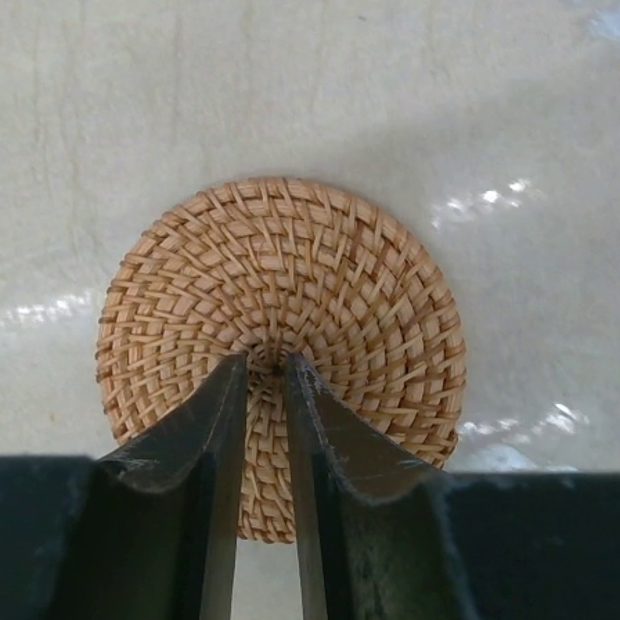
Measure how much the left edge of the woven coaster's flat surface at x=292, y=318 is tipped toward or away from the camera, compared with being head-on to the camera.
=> away by 9 degrees
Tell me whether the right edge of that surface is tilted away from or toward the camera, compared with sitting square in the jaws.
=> toward
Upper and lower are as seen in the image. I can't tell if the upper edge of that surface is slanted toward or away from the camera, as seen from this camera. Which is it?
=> toward
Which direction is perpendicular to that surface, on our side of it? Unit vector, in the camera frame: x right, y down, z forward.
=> (-0.12, 0.15, -0.98)
